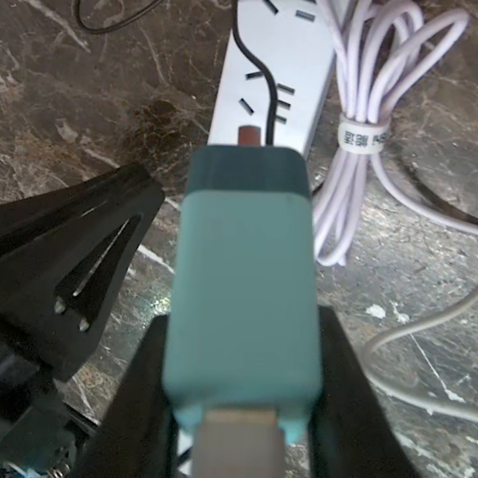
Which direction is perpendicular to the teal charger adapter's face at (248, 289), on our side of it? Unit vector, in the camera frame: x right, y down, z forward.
(-0.02, -0.37, -0.93)
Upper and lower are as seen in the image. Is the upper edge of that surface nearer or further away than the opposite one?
further away
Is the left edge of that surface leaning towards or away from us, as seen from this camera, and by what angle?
0 degrees
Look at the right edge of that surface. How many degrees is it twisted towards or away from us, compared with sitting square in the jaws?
towards by 1 degree
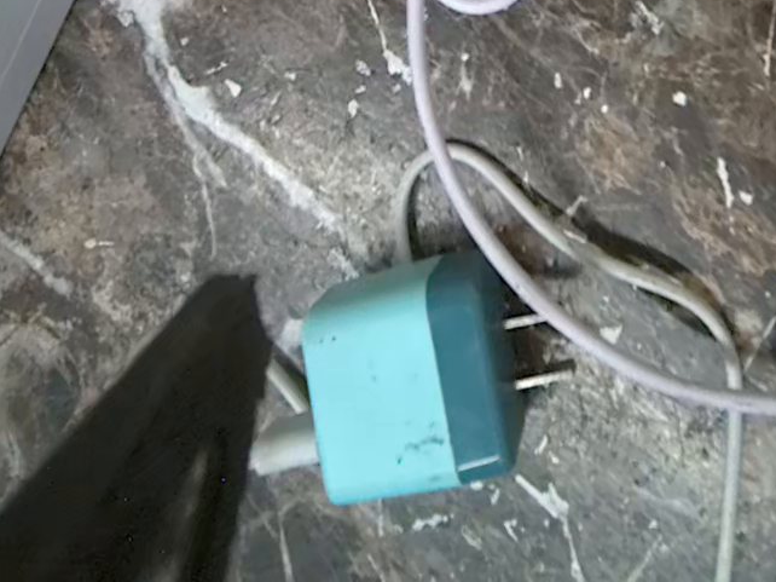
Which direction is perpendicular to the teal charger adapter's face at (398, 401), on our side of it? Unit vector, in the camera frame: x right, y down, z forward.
(-0.32, 0.32, -0.89)
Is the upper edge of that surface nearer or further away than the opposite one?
nearer
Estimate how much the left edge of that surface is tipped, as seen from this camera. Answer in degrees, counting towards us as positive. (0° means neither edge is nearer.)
-19
